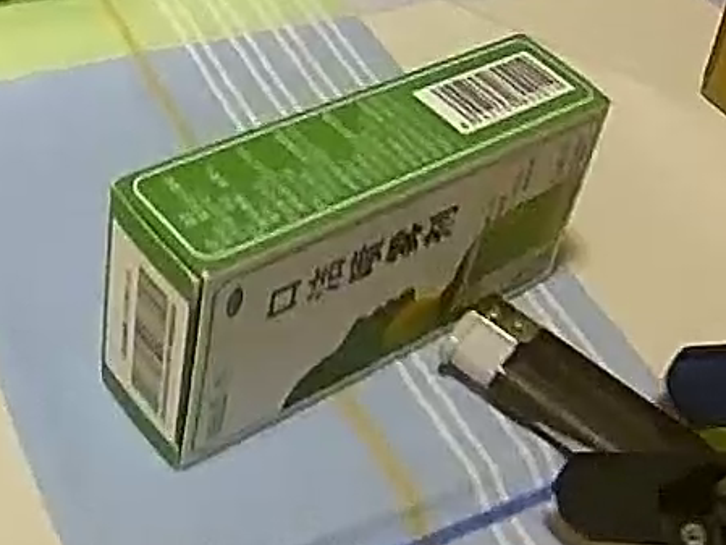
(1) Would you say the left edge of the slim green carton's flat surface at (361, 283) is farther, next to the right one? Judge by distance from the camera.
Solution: No.
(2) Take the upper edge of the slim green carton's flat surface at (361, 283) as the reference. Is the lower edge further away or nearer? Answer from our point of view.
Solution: Further away.
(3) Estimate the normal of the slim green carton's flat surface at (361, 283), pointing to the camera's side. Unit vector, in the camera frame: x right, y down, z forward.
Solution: [0.65, 0.58, -0.49]
